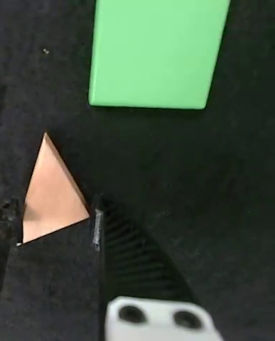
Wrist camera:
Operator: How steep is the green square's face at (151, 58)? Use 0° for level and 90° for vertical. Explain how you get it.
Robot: Normal (right, down, forward): x=0.17, y=0.41, z=-0.89
Up: x=0.23, y=0.41, z=-0.88
Result: 3 deg
